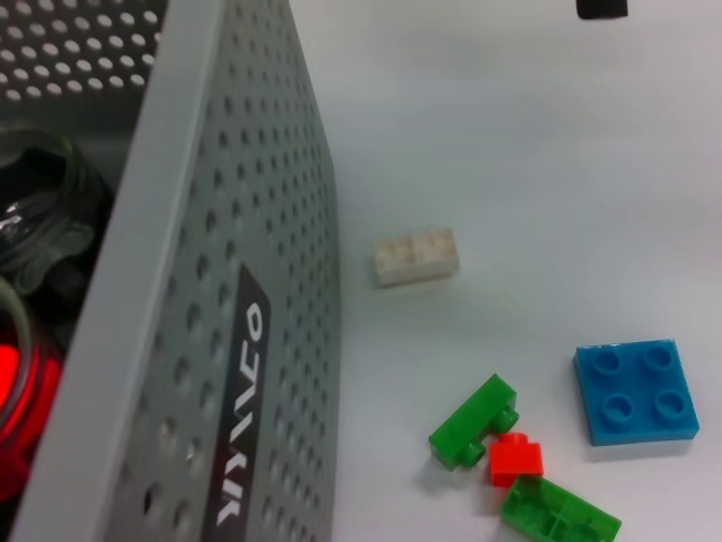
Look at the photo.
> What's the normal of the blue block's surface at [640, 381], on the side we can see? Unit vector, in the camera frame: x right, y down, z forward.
[-0.21, -0.50, -0.84]
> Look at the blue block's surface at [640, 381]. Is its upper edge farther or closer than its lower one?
farther
